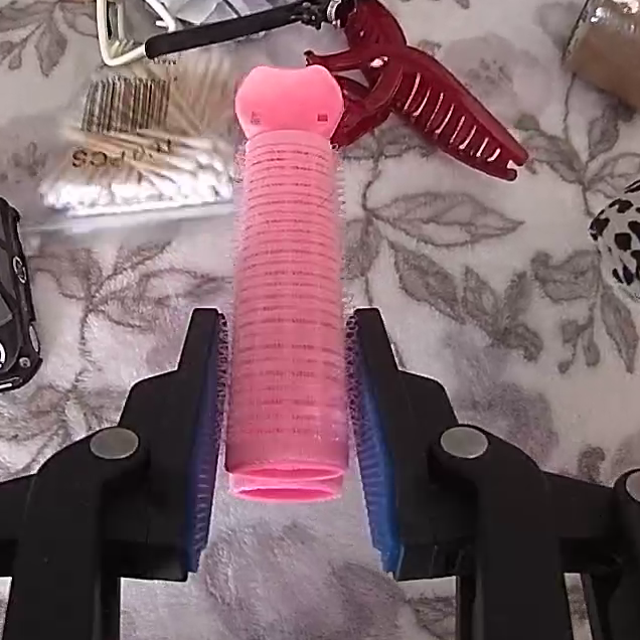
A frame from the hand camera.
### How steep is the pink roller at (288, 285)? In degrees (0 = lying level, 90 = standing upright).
11°

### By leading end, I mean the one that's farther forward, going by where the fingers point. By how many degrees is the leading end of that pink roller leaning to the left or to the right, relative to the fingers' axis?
right by 1°

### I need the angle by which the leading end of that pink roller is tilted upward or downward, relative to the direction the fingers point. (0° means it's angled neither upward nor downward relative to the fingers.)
up by 32°

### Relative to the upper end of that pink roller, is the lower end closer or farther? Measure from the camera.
closer

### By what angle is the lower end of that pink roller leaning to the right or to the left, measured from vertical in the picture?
0°

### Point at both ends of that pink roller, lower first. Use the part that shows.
(288, 501) and (287, 66)

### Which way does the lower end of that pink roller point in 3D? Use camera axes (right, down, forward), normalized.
x=0.03, y=0.88, z=-0.48

